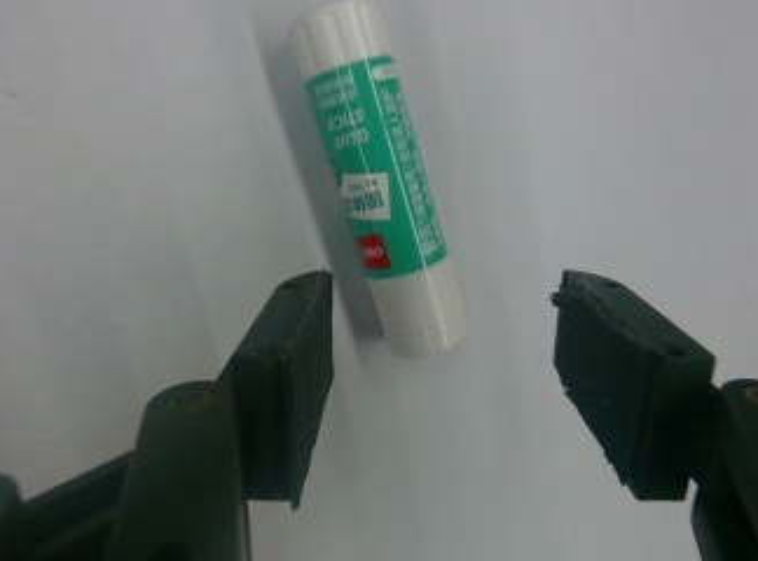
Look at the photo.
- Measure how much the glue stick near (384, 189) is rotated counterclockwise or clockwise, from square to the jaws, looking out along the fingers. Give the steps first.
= Ends: upper (333, 5); lower (429, 353)
Axis, lower to upper (right, down, forward): [-0.27, -0.93, -0.25]
Fingers: [0.03, -0.31, 0.95]
Result: CCW by 16 deg
